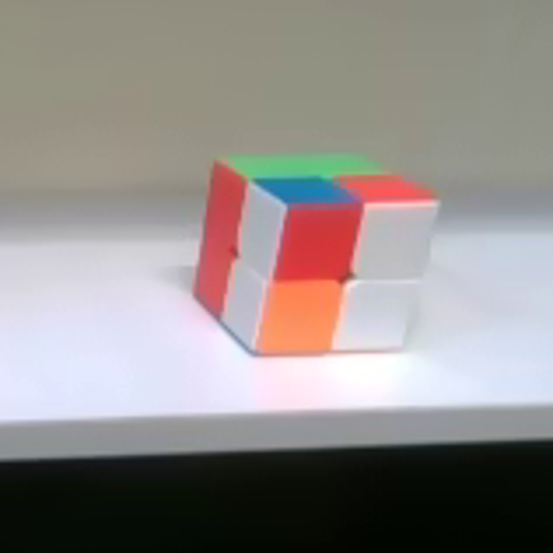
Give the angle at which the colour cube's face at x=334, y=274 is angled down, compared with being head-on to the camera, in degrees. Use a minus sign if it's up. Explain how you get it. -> Normal (right, down, forward): x=0.43, y=0.43, z=-0.79
Result: 29
